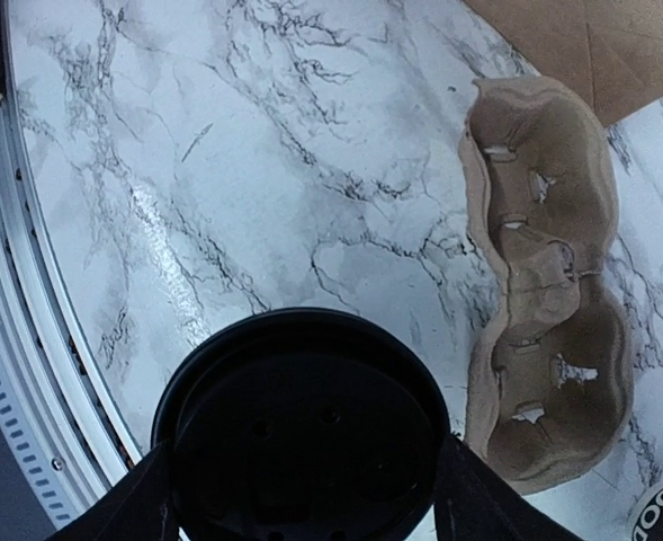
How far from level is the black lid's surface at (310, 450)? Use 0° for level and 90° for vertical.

8 degrees.

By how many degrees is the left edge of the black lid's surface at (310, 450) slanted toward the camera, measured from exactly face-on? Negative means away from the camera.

5

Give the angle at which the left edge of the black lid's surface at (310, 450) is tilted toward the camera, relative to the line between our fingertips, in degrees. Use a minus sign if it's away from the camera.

4

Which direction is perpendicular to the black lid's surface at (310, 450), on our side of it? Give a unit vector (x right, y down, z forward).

x=0.14, y=-0.02, z=-0.99

